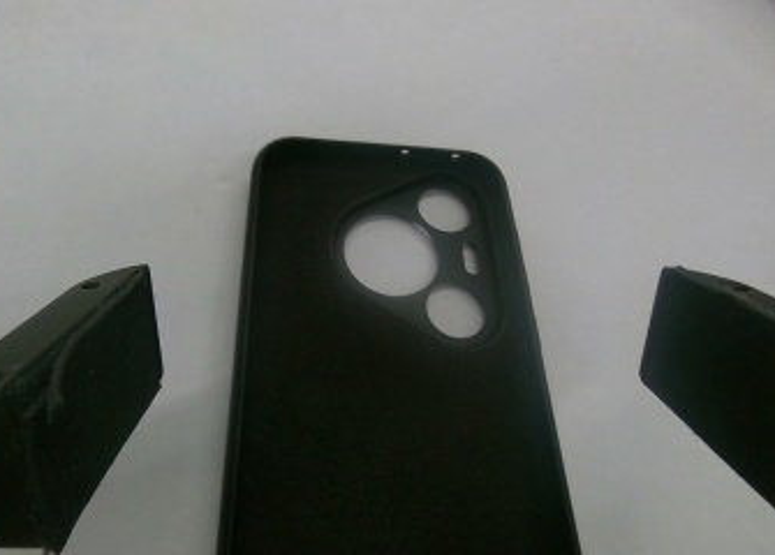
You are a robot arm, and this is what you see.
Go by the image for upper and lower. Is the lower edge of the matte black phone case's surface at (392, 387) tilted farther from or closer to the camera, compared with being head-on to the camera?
Closer to the camera
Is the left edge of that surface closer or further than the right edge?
Closer
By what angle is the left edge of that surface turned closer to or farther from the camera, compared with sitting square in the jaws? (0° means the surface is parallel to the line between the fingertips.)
Closer to the camera by 8 deg
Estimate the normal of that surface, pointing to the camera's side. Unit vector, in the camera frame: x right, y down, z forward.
[0.21, -0.50, -0.84]
